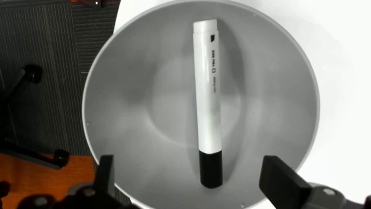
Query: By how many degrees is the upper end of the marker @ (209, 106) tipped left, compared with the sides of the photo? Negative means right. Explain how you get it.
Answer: Ends: upper (205, 20); lower (212, 188)
Result: 2
